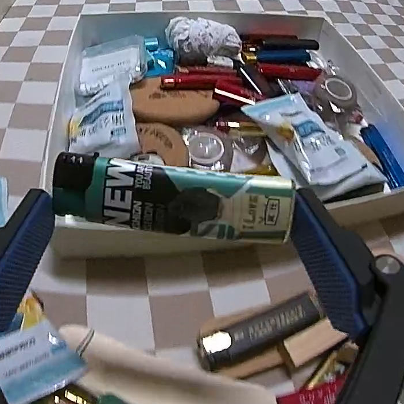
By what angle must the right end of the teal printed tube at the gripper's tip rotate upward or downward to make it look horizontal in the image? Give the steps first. Ends: right 293,214; left 51,181
Result: Turn it up by 8°
